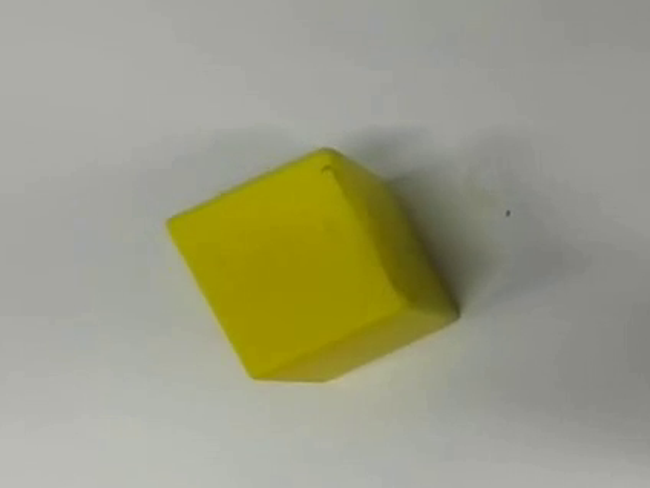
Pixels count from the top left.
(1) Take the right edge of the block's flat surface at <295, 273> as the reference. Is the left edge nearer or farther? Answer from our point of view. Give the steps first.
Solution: Normal (right, down, forward): (-0.33, -0.08, -0.94)
Result: farther
